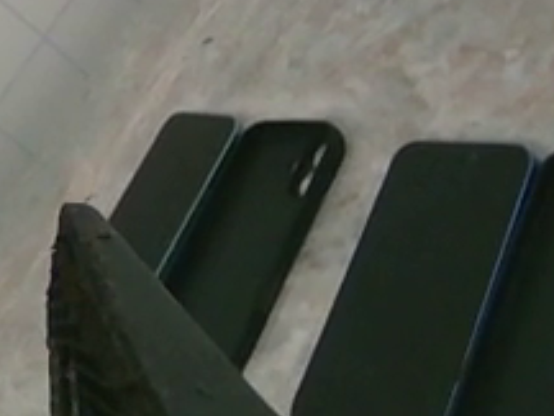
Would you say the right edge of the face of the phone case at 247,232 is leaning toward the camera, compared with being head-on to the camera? yes
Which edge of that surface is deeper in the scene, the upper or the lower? the upper edge
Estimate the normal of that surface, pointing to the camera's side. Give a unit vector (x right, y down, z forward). (-0.59, -0.53, -0.61)
